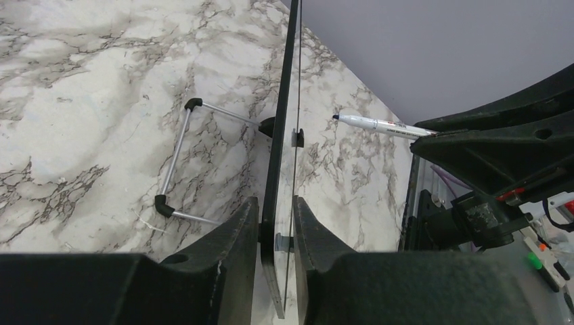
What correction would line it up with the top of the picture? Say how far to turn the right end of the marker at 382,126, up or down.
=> Turn it up by 11°
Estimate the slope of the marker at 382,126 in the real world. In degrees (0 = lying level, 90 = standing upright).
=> 25°
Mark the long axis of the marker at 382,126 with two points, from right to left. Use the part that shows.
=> 435,137 and 333,116
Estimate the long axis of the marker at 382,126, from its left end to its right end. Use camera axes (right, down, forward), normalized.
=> [0.98, 0.18, 0.04]
